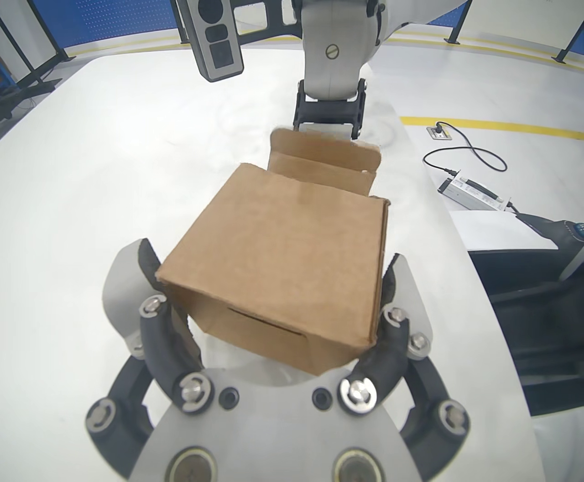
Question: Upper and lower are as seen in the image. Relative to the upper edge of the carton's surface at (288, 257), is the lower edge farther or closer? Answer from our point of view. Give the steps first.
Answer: Normal (right, down, forward): [0.09, -0.57, -0.82]
Result: closer

